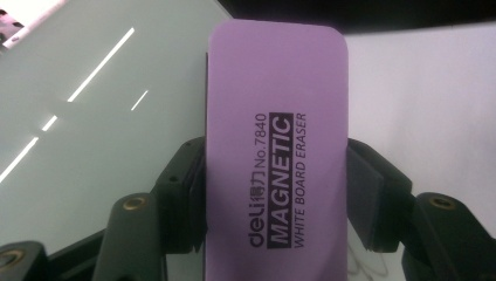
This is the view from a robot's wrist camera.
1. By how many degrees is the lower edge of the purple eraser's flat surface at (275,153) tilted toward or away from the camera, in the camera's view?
2 deg toward
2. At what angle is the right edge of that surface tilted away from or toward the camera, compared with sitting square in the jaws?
3 deg away
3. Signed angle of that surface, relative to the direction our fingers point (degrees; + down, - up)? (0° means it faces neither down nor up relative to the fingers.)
-22
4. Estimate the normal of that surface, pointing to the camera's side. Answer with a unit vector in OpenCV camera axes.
(0.05, -0.09, -0.99)
